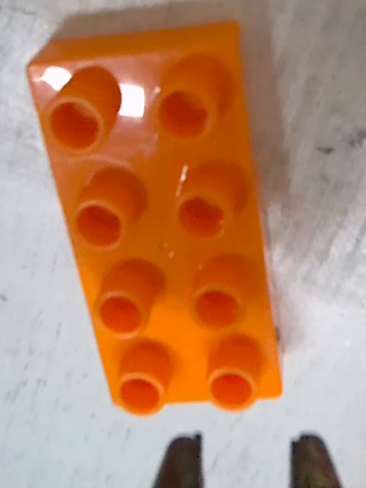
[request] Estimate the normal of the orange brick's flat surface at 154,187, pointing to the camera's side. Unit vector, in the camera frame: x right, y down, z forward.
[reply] [-0.07, 0.53, -0.84]
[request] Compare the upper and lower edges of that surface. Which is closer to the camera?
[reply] the upper edge
